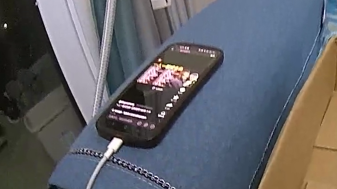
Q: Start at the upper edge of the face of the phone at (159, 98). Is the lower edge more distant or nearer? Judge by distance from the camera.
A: nearer
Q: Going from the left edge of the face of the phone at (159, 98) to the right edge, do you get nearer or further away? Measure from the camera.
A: nearer
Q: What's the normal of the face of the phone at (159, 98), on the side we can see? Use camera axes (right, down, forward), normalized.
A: x=-0.15, y=-0.79, z=-0.59
